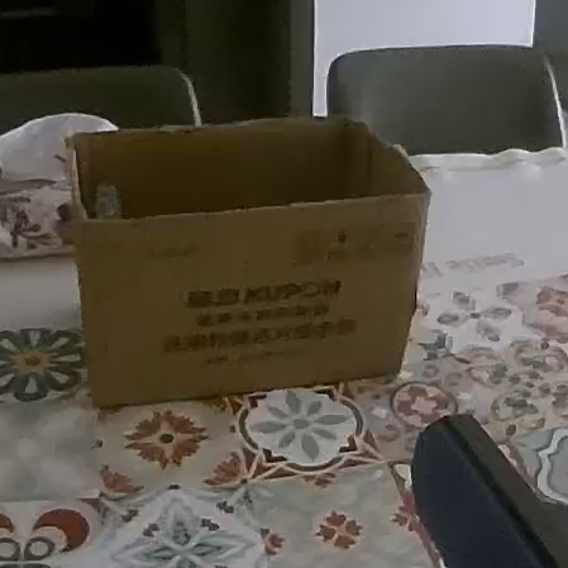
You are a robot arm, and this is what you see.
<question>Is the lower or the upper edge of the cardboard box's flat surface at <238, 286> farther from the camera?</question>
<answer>The lower edge</answer>
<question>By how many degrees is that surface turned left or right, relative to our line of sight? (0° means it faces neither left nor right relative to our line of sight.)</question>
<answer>Right by 14 deg</answer>
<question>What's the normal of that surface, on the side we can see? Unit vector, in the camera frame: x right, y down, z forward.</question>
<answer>x=0.25, y=0.54, z=-0.81</answer>
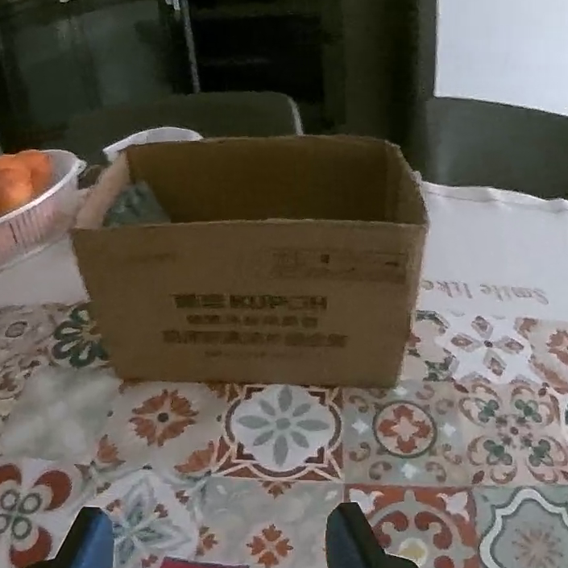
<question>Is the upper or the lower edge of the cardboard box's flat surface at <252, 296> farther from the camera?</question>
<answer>The lower edge</answer>
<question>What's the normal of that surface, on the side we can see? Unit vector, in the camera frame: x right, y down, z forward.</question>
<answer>x=-0.05, y=0.61, z=-0.79</answer>
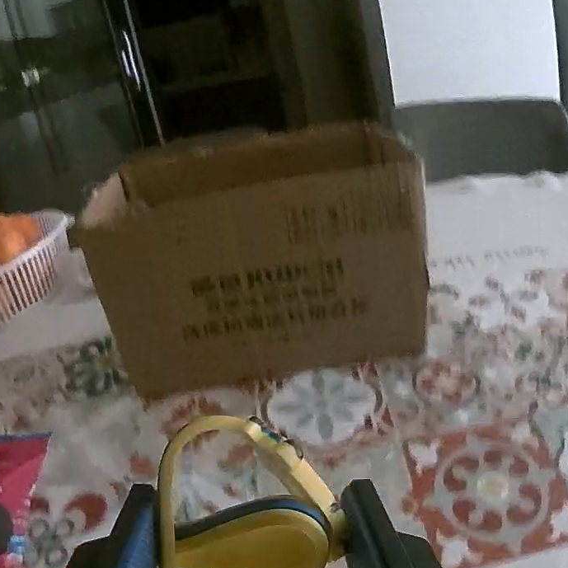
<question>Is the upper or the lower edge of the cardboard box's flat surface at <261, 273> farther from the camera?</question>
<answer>The lower edge</answer>
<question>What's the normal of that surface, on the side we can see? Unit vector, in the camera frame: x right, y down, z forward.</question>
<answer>x=0.07, y=0.48, z=-0.87</answer>
